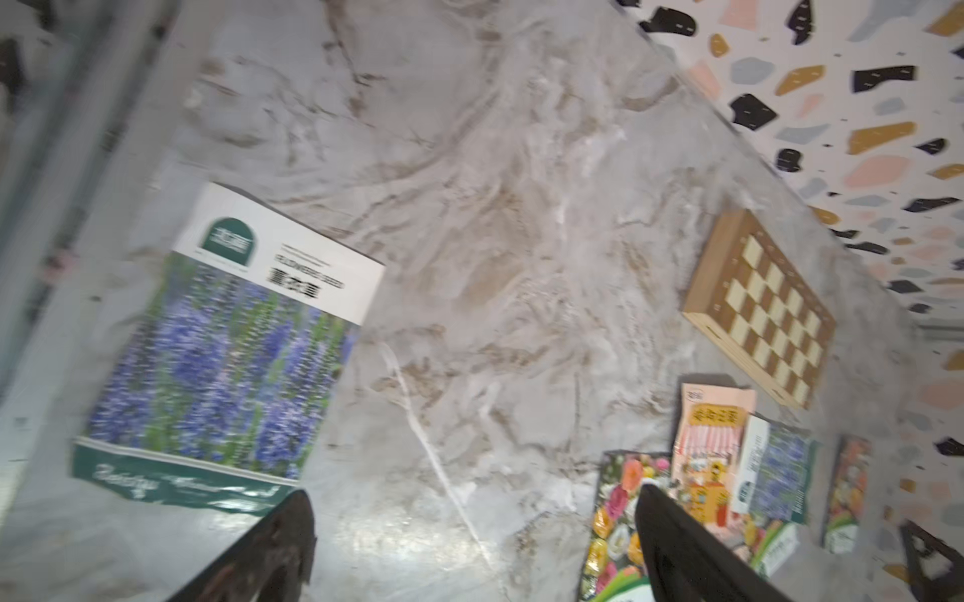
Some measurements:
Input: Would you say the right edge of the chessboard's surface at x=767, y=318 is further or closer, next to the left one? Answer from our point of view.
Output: Further.
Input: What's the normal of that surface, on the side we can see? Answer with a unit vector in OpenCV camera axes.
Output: x=0.40, y=0.02, z=-0.92
